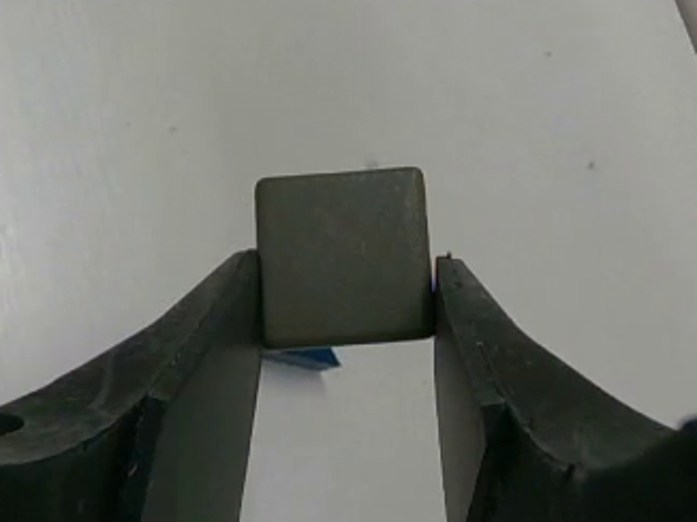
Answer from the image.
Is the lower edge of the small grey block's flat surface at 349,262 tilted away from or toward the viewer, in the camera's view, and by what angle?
toward the viewer by 8°
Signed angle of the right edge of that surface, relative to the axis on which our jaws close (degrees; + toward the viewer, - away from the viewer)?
-1
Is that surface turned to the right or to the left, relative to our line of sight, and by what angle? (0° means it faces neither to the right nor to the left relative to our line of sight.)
to the left by 2°
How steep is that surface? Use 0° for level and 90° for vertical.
27°
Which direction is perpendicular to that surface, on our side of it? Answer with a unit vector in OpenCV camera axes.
[-0.03, -0.14, -0.99]
